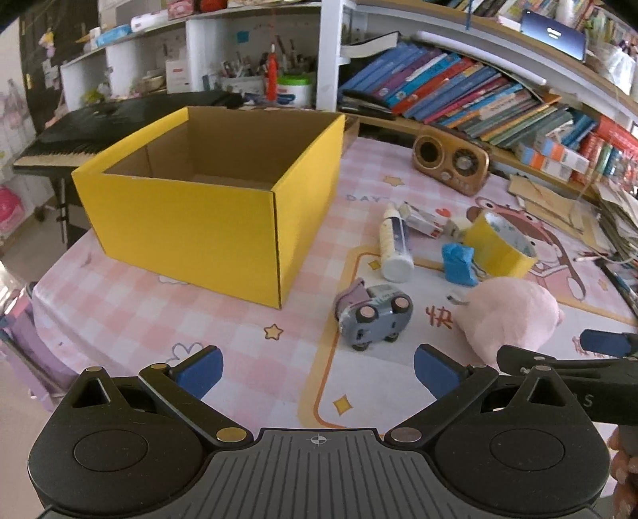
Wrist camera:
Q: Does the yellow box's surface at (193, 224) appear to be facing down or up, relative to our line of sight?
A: down
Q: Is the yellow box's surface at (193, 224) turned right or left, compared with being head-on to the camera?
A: left
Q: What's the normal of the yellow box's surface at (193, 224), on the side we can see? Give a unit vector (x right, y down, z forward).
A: [-0.26, 0.66, -0.71]
